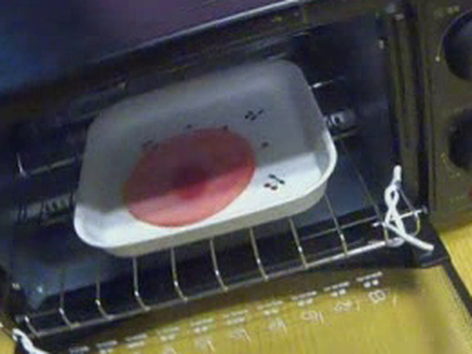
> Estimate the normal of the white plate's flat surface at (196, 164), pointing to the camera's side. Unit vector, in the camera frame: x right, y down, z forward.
x=-0.23, y=-0.70, z=-0.67
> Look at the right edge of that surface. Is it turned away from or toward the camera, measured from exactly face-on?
toward
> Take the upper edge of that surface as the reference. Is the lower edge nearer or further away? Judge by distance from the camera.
nearer
